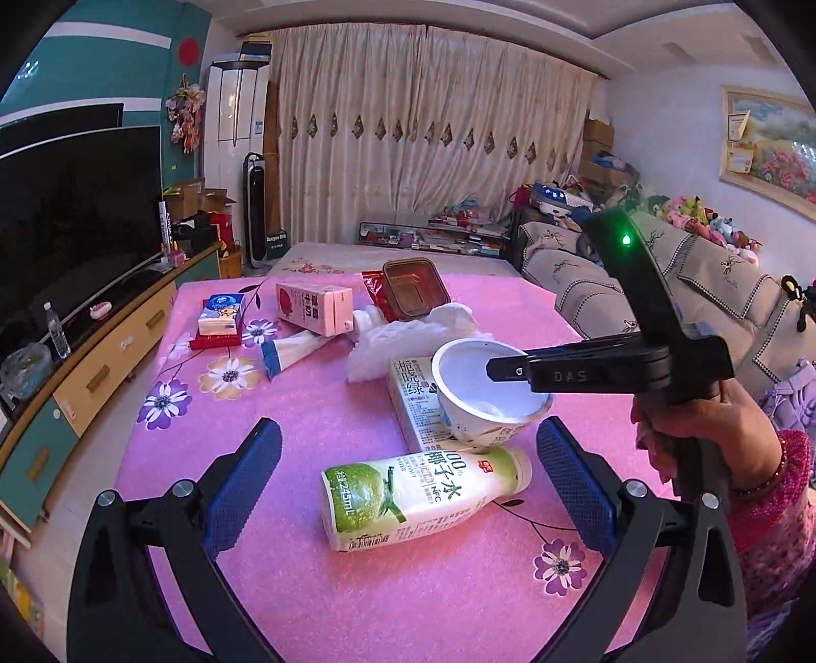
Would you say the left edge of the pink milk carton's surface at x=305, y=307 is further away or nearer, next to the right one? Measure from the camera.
further away
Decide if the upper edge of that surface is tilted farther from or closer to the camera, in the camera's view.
closer
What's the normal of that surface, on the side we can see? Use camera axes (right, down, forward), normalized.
(-0.65, 0.13, -0.75)
